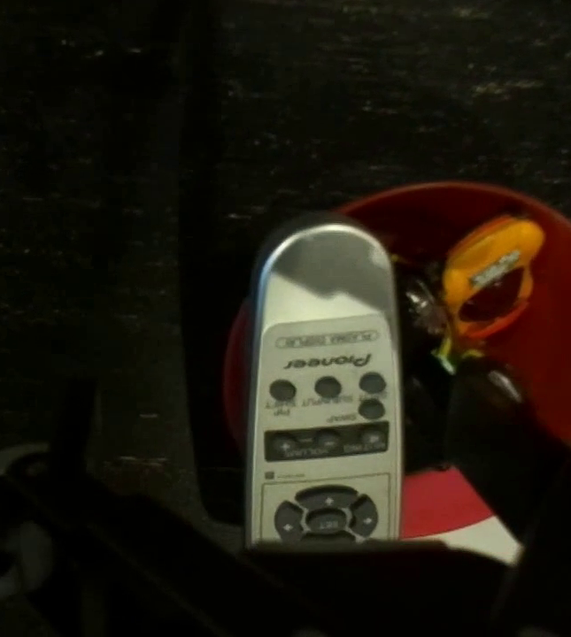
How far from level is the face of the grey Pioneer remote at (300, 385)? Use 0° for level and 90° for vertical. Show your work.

Normal (right, down, forward): x=0.17, y=0.32, z=-0.93
Up: x=0.16, y=0.34, z=-0.93
Result: 1°

